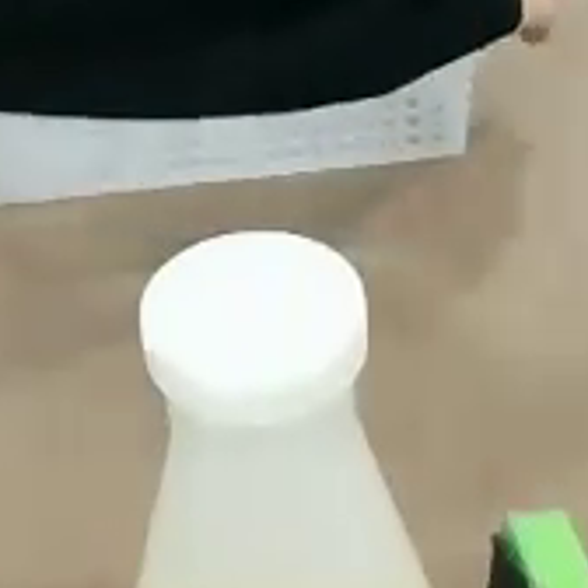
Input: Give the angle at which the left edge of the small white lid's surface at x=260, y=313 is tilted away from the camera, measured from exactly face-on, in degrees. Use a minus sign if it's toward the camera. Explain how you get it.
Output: Normal (right, down, forward): x=-0.04, y=-0.76, z=-0.65
Result: 5
